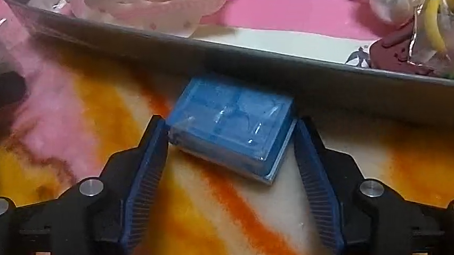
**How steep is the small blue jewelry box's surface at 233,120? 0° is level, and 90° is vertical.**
1 degree.

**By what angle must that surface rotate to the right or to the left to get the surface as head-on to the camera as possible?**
Turn it to the right by 12 degrees.

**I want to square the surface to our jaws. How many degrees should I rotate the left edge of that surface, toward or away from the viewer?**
Turn it toward the viewer by 12 degrees.

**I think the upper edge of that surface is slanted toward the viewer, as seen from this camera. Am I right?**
No.

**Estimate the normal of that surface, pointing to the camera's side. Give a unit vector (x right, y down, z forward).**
[-0.21, -0.37, -0.90]

